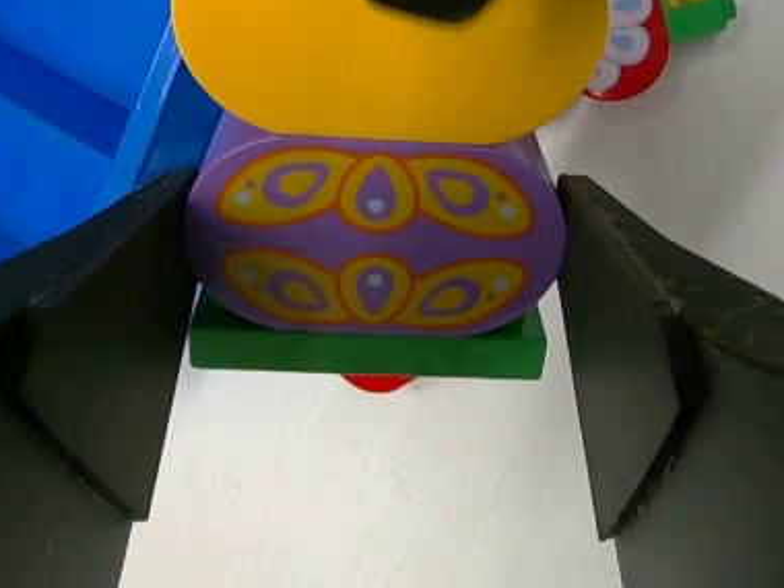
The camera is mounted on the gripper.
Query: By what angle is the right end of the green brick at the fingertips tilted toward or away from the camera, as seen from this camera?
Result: away from the camera by 1 degree
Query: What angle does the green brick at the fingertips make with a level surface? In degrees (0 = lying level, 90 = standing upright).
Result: 16 degrees
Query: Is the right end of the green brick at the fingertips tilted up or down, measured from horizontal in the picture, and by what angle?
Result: down by 2 degrees
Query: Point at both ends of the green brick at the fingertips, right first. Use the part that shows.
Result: [546, 358] and [188, 349]
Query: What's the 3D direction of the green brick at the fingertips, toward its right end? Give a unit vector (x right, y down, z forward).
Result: [1.00, 0.03, 0.04]
